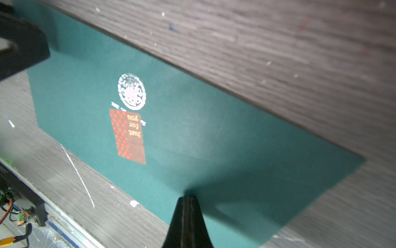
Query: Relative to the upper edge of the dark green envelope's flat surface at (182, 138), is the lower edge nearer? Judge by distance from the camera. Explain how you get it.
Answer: Normal (right, down, forward): x=-0.32, y=0.35, z=-0.88
Result: No.
